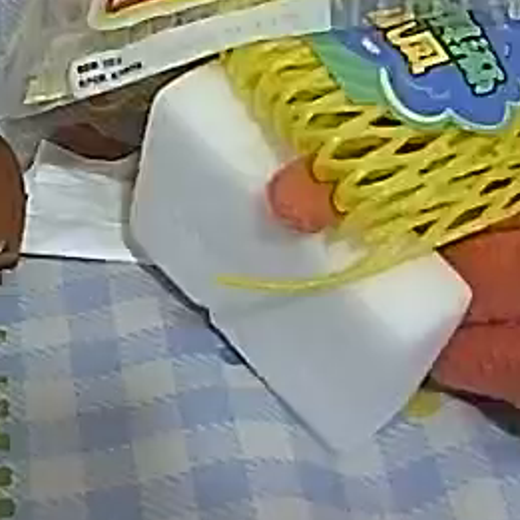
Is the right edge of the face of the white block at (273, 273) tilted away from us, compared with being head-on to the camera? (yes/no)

no

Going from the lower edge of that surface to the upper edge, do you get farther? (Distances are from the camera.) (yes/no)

no

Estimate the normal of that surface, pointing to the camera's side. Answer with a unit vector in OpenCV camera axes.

[-0.70, 0.48, -0.53]

